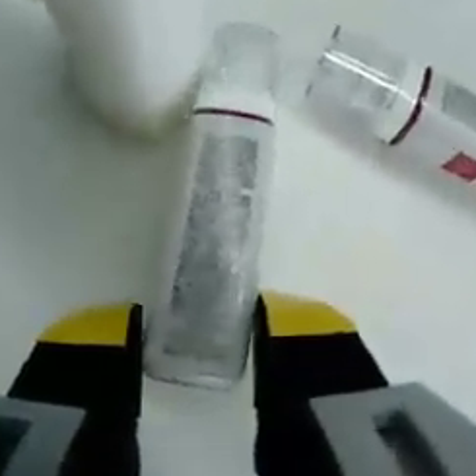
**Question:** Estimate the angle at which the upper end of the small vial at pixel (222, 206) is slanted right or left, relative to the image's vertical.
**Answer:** 10° right.

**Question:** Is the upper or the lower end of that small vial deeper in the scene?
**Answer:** The upper end.

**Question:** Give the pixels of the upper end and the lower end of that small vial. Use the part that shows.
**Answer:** (253, 25) and (186, 384)

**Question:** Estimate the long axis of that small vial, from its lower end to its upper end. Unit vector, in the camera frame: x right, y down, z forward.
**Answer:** [0.15, -0.95, 0.27]

